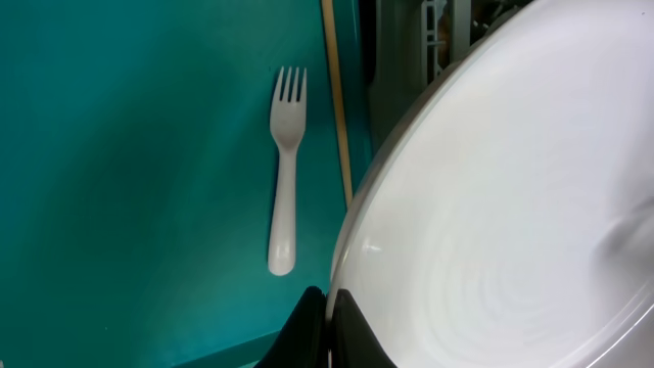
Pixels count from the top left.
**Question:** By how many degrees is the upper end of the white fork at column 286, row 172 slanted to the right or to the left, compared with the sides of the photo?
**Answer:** 2 degrees right

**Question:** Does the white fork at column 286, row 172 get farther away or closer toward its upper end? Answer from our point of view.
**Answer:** closer

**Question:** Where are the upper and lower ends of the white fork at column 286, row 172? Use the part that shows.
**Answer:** column 289, row 67 and column 283, row 275

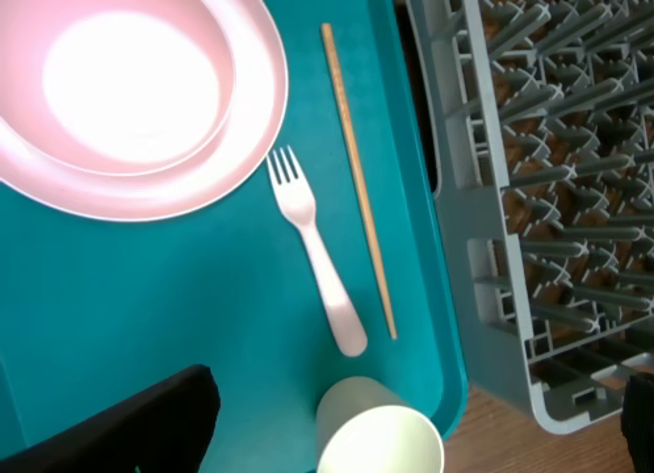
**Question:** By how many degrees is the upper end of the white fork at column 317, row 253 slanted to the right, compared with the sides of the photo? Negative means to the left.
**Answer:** -22

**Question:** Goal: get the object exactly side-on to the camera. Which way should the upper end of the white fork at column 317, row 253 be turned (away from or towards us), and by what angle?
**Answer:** turn it 5 degrees away from us

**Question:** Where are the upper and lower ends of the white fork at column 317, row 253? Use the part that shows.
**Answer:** column 276, row 149 and column 357, row 355

